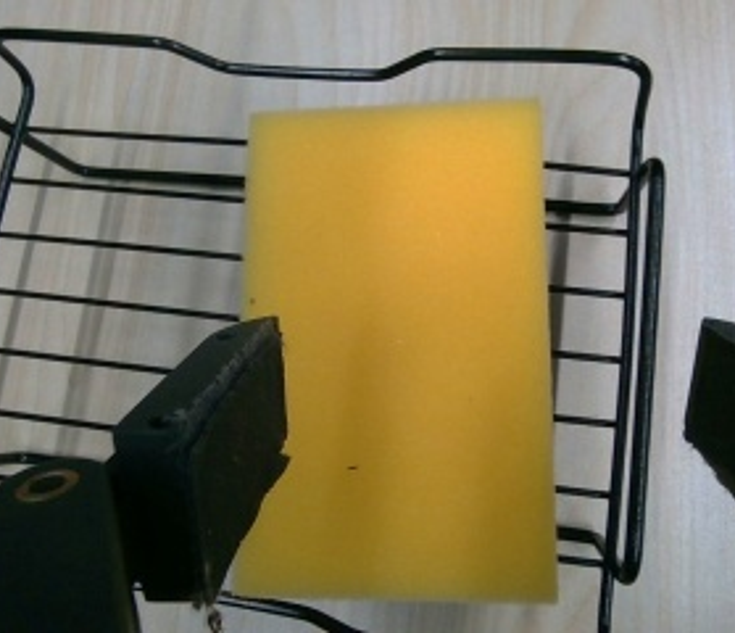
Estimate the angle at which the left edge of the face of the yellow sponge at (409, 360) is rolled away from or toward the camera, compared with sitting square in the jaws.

away by 6 degrees

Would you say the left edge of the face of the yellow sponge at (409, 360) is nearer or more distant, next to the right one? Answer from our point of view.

more distant

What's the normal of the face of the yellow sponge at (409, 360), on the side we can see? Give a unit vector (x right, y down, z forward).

(-0.22, -0.13, -0.97)

